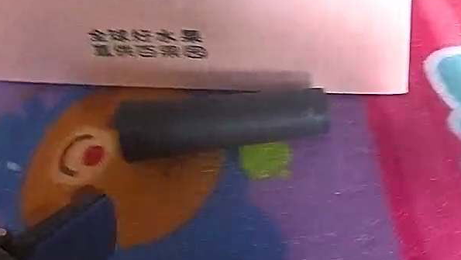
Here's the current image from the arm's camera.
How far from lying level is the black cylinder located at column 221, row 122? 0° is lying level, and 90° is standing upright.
1°
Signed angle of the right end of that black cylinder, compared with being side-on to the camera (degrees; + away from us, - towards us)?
-3
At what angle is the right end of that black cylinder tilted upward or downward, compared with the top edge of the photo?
up by 8°
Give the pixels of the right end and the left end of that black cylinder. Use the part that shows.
column 328, row 107 and column 115, row 136
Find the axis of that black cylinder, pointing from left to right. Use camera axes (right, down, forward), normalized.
(0.99, -0.14, -0.04)
